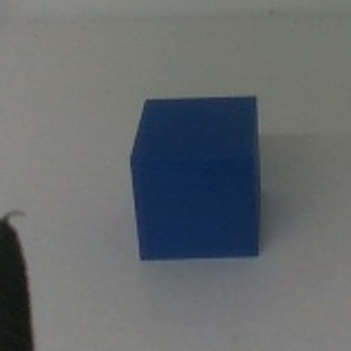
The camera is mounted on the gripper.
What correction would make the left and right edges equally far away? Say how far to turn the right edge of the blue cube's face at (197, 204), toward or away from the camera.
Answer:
Turn it away from the camera by 5 degrees.
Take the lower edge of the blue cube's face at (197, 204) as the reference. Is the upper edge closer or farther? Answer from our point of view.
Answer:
Closer.
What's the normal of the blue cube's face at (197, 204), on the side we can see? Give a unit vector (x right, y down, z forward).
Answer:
(-0.08, 0.58, -0.81)
